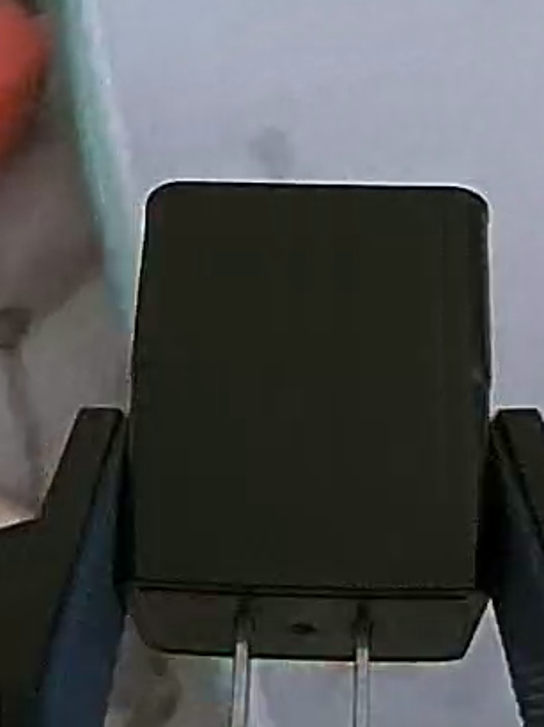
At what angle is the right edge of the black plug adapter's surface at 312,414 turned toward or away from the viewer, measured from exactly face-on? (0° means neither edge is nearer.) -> toward by 1°
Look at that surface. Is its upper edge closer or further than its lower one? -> further
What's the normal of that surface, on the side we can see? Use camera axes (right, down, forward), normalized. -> (-0.05, -0.32, -0.95)
